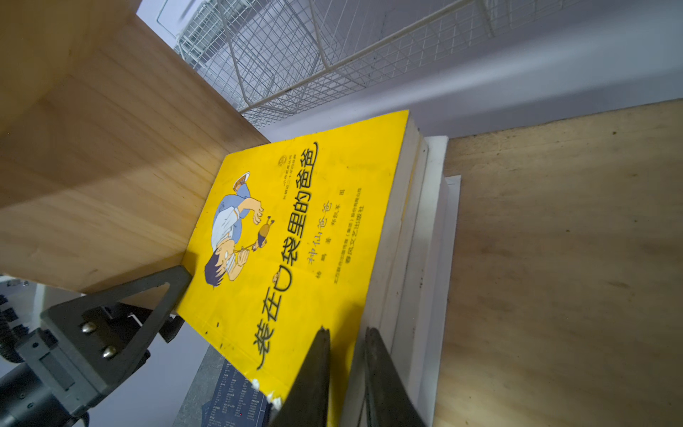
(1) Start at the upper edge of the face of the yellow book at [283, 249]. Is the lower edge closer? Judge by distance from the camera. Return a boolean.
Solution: true
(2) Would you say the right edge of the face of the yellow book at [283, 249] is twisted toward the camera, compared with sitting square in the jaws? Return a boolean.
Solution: true
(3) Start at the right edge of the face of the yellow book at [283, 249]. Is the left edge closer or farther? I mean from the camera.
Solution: farther
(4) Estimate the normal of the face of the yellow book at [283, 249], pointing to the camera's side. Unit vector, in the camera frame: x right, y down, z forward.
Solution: (-0.61, -0.38, -0.70)
